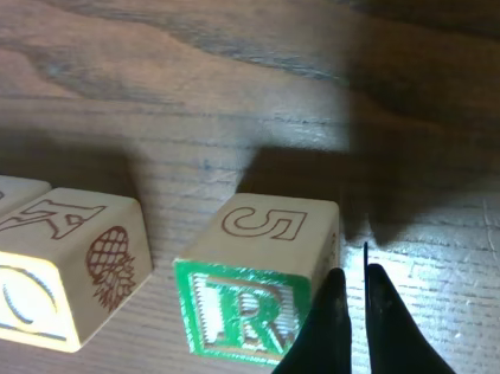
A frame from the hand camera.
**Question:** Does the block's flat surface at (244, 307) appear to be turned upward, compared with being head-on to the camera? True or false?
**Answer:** false

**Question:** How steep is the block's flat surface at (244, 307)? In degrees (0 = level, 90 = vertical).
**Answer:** 1 degree

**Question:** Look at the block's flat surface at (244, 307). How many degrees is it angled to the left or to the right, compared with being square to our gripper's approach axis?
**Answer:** to the left by 10 degrees

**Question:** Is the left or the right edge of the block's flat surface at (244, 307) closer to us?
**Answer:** the right edge

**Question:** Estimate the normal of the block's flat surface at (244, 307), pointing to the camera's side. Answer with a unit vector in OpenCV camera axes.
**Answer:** (-0.39, 0.43, -0.81)

